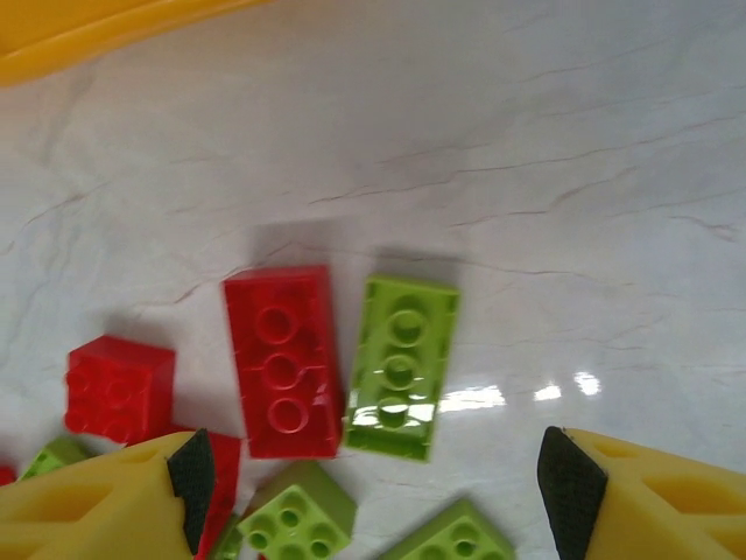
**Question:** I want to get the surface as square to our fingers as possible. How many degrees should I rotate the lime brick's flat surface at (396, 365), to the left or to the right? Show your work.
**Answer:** Normal (right, down, forward): (-0.11, 0.20, -0.97)
Fingers: (-0.01, -0.44, 0.90)
Result: Turn it 7 deg right.

